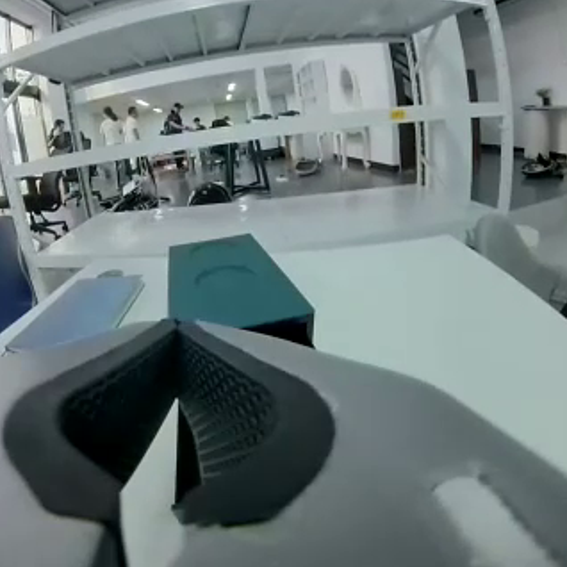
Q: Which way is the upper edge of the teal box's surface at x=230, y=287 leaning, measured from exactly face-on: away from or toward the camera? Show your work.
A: Normal (right, down, forward): (0.00, -0.85, -0.53)
Result: Away from the camera
